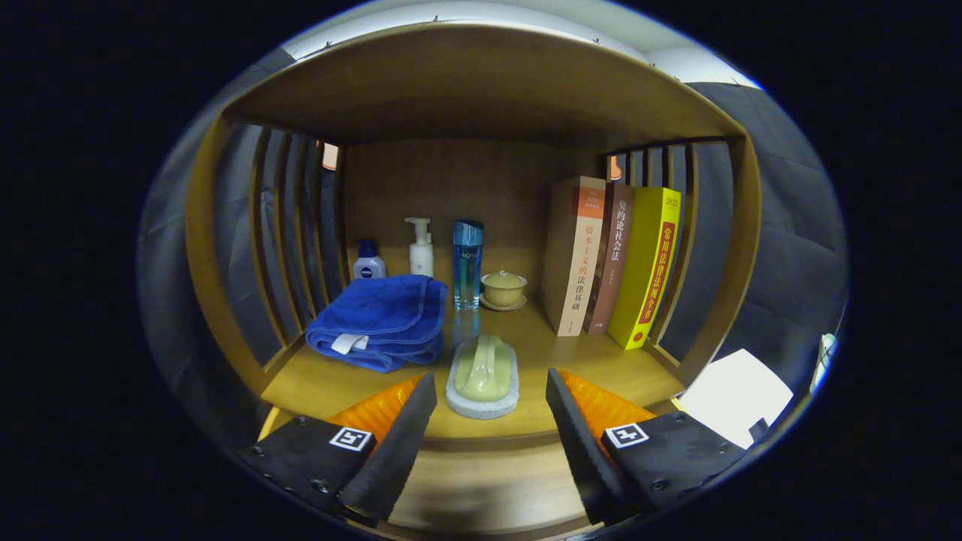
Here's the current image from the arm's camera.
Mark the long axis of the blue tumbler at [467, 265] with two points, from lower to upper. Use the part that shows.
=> [466, 310] and [469, 220]
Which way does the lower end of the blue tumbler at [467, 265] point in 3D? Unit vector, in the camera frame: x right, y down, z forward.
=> (-0.05, 0.95, 0.32)
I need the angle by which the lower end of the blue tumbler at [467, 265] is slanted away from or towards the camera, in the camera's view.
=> away from the camera by 18 degrees
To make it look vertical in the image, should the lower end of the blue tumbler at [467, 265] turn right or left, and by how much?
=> turn it right by 2 degrees
